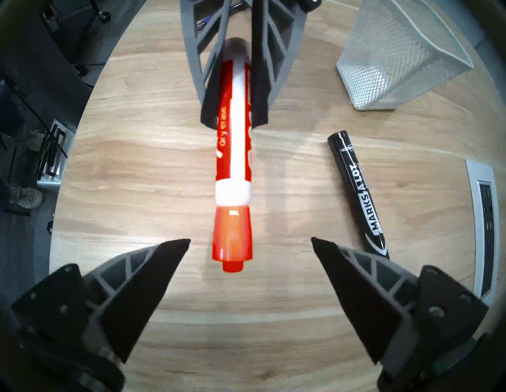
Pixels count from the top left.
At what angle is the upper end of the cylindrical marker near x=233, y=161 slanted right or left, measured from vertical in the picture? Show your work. Ends: upper x=236, y=37; lower x=232, y=272
Result: right by 1°
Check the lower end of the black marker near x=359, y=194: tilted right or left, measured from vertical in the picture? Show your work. Ends: lower x=381, y=260; upper x=334, y=133
Result: right
